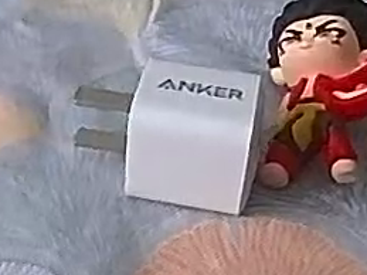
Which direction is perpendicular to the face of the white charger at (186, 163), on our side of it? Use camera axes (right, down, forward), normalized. [-0.17, 0.58, -0.80]
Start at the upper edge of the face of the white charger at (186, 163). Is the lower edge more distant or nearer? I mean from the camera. more distant
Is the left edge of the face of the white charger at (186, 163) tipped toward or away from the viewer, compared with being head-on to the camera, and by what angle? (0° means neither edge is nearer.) 12° away from the viewer
